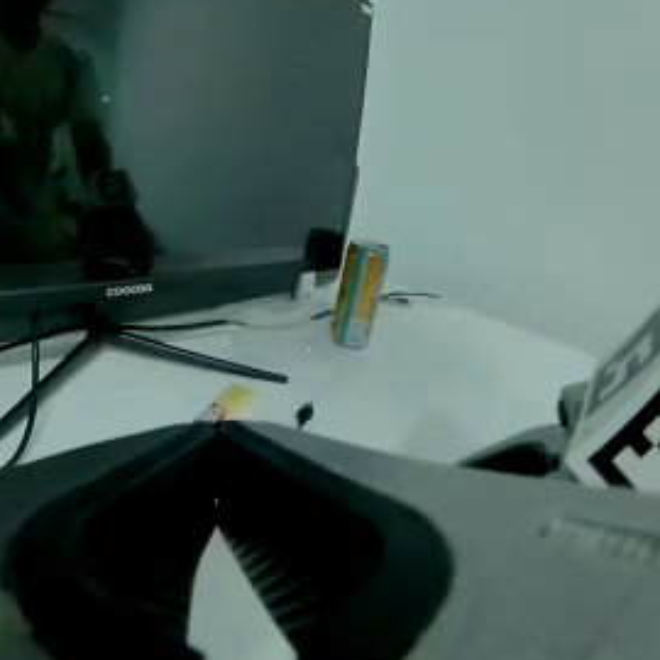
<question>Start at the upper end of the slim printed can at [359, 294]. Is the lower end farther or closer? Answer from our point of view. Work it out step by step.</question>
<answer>Ends: lower [346, 346]; upper [370, 241]
Axis, upper to lower (right, down, forward): x=-0.21, y=0.90, z=0.38
Result: Farther.</answer>
